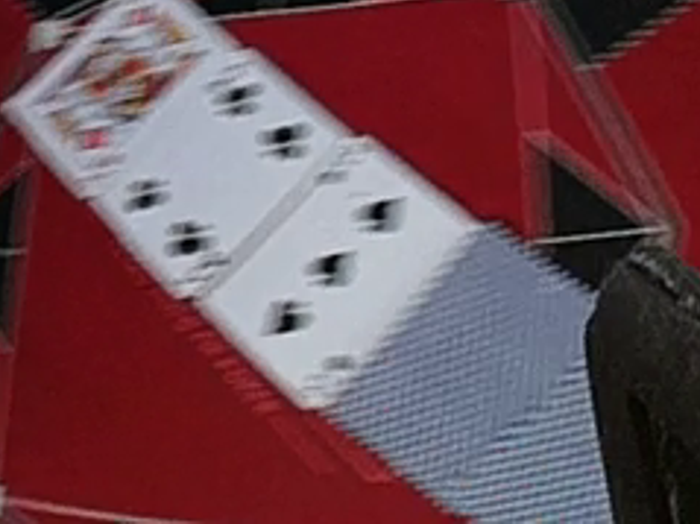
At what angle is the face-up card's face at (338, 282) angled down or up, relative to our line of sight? 9 degrees up
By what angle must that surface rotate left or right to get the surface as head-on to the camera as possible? turn it 14 degrees right
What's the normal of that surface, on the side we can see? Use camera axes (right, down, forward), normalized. x=-0.23, y=-0.18, z=-0.96
